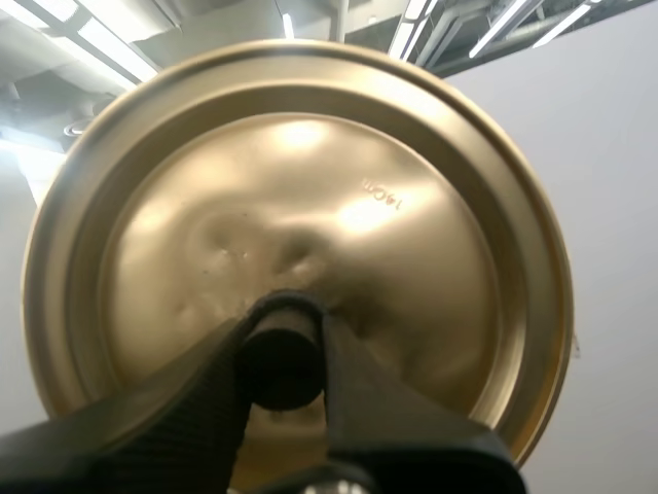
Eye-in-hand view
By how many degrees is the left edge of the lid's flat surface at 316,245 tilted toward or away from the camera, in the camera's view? Away by 5 degrees.
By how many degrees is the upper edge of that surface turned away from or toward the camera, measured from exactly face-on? Toward by 5 degrees.
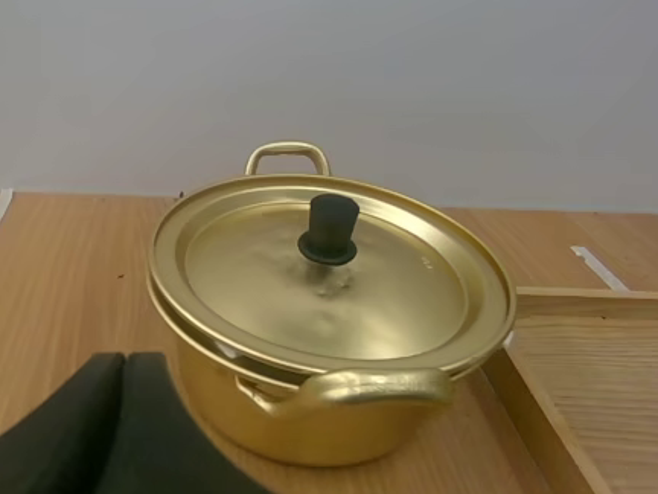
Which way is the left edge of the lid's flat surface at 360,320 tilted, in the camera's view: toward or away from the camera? Toward.
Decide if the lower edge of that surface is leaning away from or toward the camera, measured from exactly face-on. Toward.
